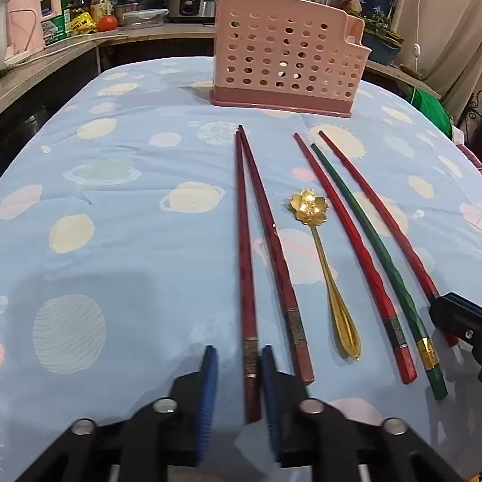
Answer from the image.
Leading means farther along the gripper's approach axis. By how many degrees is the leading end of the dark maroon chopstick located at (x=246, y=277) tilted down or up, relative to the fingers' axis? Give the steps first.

Ends: upper (x=237, y=131); lower (x=253, y=423)
Axis, lower to upper (right, down, forward): [-0.04, -0.77, 0.63]
Fingers: [-0.02, -0.12, 0.99]
Result: up by 44°

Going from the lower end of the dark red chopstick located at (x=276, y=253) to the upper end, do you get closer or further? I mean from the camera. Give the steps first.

Ends: upper (x=239, y=125); lower (x=306, y=384)
Axis, lower to upper (right, down, forward): [-0.13, -0.77, 0.63]
Result: further

